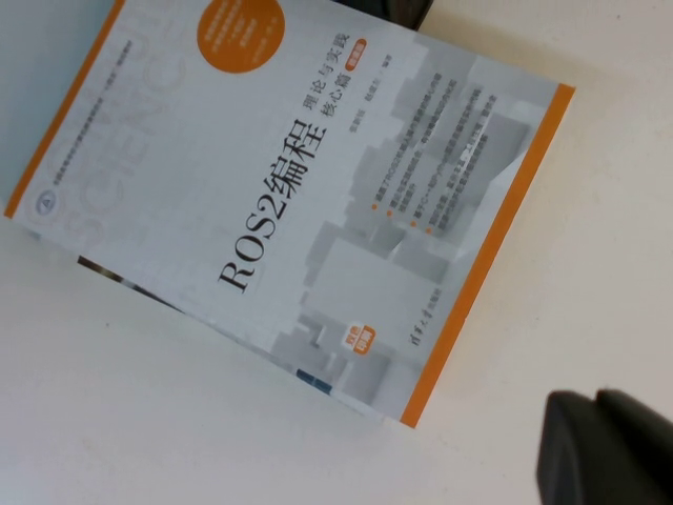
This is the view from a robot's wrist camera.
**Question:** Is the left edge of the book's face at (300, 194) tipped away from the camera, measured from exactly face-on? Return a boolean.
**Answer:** True

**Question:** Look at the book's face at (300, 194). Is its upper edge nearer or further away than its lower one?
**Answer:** Further away

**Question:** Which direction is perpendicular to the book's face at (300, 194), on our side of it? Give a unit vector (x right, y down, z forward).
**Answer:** [-0.20, -0.20, -0.96]

